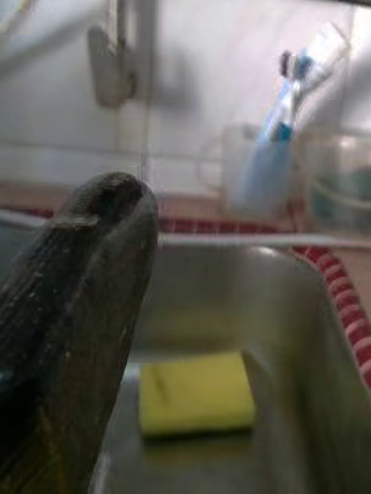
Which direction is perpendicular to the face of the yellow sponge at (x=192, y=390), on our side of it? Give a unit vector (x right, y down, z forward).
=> x=0.00, y=-0.78, z=-0.63
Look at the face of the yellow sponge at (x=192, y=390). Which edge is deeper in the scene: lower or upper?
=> Upper
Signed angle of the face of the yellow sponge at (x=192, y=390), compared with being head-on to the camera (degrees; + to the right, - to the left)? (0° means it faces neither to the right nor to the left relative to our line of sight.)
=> 0
